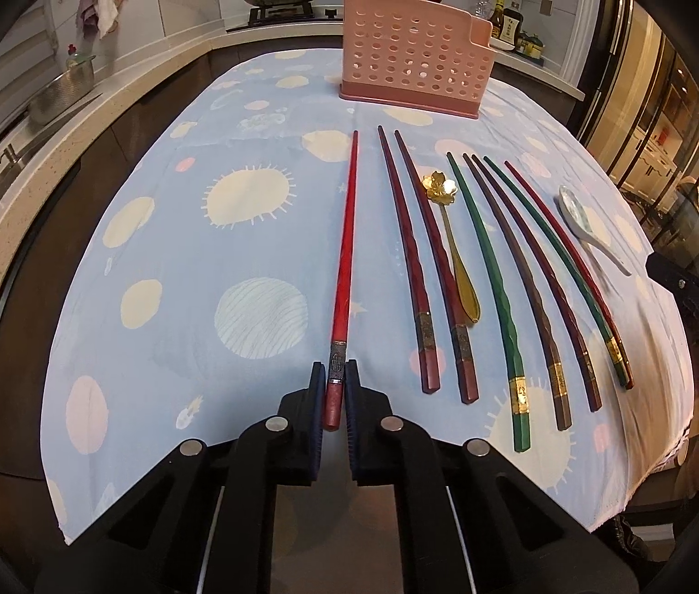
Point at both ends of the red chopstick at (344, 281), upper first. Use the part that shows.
(355, 130) and (330, 431)
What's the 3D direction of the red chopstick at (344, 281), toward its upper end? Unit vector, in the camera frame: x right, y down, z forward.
[0.06, -0.87, 0.49]
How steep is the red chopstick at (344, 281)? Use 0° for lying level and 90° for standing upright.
0°
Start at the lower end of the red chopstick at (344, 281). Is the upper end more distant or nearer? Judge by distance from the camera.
more distant
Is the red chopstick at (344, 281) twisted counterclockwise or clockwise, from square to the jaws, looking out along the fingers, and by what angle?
clockwise by 7°
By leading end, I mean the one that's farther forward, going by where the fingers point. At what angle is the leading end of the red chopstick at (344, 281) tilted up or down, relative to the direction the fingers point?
up by 45°
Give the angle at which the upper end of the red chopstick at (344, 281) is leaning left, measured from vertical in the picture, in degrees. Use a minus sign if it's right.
-5
